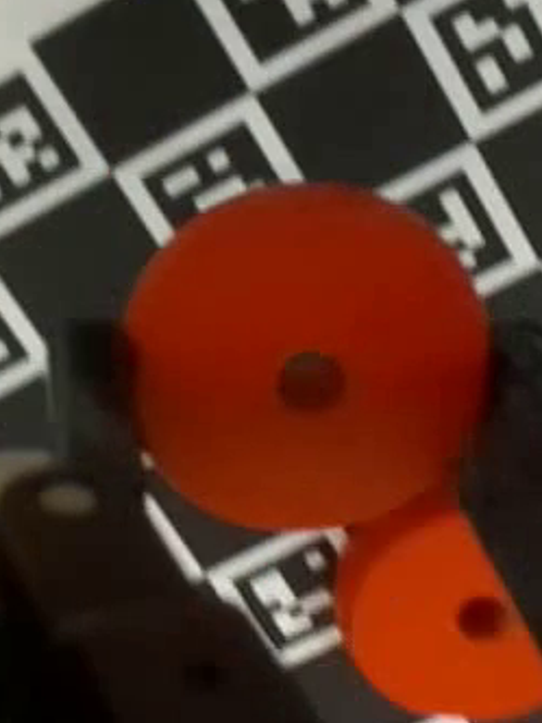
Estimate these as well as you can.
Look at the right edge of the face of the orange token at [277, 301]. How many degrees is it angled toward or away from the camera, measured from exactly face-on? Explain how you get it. Normal (right, down, forward): x=0.13, y=0.22, z=-0.97
Result: away by 8°
